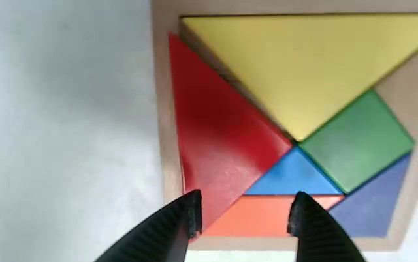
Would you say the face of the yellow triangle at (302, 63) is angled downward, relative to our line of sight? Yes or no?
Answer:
Yes
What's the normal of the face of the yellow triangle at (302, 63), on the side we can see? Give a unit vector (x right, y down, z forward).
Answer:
x=0.06, y=0.35, z=-0.93
